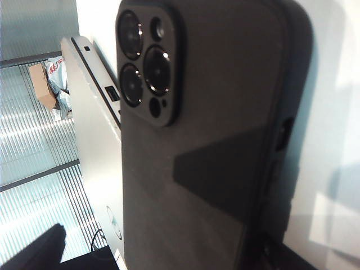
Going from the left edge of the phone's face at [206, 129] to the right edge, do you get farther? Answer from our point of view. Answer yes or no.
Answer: No.
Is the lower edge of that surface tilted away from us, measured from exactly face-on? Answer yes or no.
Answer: Yes.
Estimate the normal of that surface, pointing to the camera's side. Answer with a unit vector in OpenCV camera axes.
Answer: [-0.77, 0.26, -0.58]
